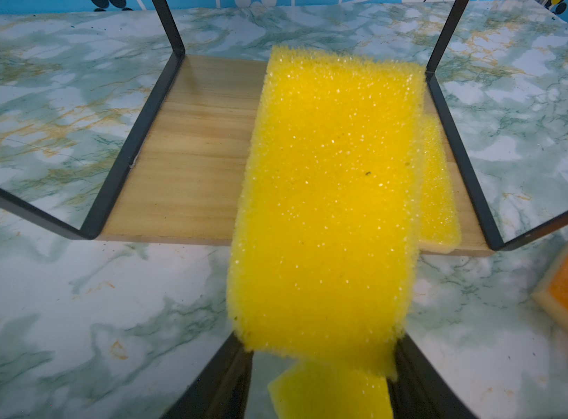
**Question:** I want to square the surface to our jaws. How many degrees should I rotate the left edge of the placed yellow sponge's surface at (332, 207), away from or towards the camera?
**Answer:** 0 degrees

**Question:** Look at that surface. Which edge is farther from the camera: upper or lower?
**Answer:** the upper edge

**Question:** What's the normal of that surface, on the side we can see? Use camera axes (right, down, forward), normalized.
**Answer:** [-0.12, -0.19, -0.97]

